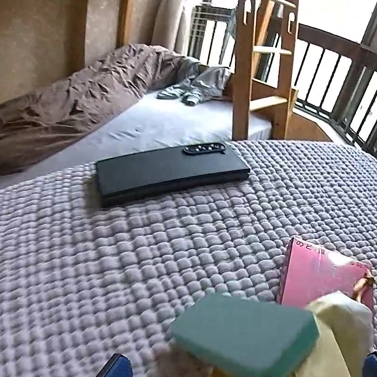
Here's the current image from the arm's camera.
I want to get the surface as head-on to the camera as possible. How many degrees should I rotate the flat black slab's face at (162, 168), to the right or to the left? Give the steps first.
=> Normal (right, down, forward): [0.06, -0.79, -0.61]
Result: 0°.
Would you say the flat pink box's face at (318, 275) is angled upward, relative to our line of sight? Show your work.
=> Normal (right, down, forward): [0.05, -0.83, -0.55]
Result: Yes.
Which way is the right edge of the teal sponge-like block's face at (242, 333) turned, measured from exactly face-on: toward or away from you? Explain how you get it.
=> Normal (right, down, forward): [-0.34, -0.93, -0.10]
Result: Toward.
